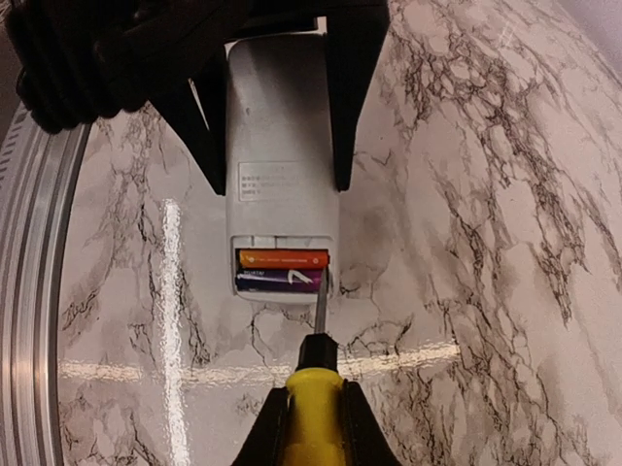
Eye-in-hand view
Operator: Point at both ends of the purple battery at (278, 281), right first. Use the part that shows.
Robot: (322, 282) and (235, 279)
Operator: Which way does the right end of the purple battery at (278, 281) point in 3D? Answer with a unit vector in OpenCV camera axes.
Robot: x=1.00, y=0.02, z=-0.07
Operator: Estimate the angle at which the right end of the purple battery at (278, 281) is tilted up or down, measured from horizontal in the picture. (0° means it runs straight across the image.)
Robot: 2° down
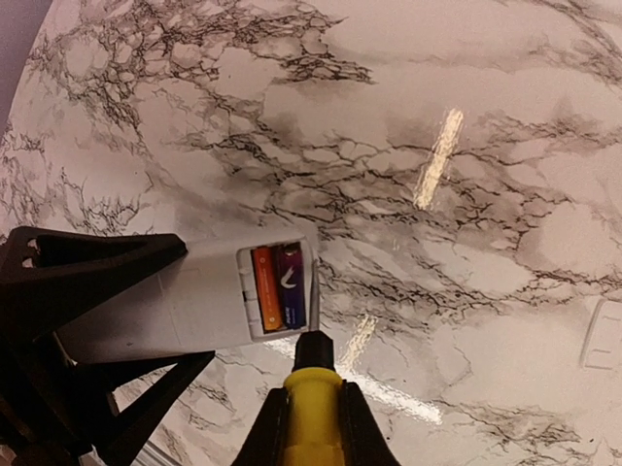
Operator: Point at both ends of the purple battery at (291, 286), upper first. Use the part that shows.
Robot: (287, 244) and (295, 328)
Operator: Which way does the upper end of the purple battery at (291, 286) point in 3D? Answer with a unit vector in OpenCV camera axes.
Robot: x=-0.05, y=-0.93, z=-0.37
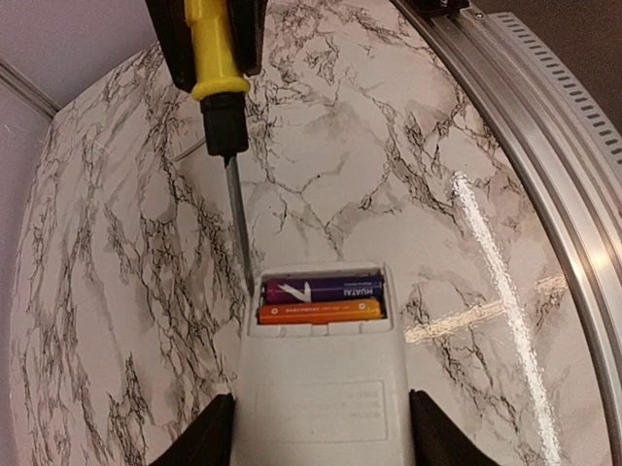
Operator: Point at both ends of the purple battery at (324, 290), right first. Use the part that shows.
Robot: (383, 285) and (266, 293)
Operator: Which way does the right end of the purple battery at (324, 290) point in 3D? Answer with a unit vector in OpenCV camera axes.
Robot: x=0.99, y=-0.08, z=-0.08
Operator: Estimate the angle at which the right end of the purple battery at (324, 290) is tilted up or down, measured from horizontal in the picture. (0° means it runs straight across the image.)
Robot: 4° up
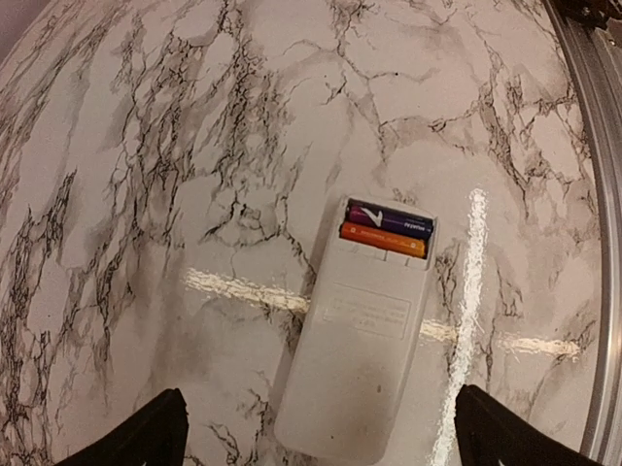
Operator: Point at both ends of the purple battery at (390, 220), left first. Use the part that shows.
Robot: (347, 210) and (432, 231)
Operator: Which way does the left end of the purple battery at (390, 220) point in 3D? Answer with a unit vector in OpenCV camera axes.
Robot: x=-0.96, y=-0.24, z=0.16
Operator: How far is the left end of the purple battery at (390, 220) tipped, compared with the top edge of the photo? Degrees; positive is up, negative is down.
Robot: 14
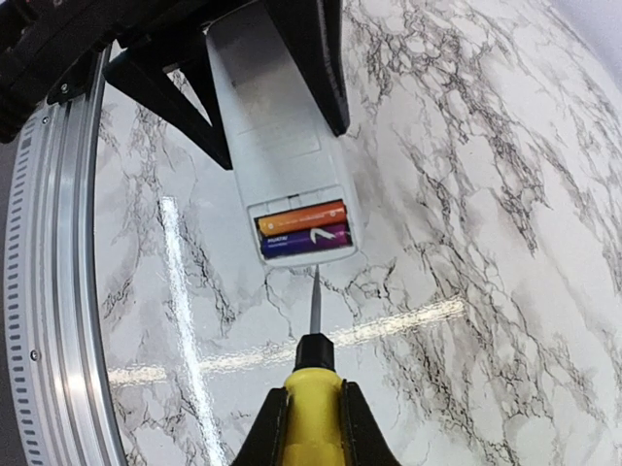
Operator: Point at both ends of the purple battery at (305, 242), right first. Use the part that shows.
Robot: (350, 234) and (261, 249)
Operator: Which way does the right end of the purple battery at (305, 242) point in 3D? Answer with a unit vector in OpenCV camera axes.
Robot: x=0.94, y=-0.16, z=-0.30
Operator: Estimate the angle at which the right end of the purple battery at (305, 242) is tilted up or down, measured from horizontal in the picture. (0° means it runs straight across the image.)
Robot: 9° up
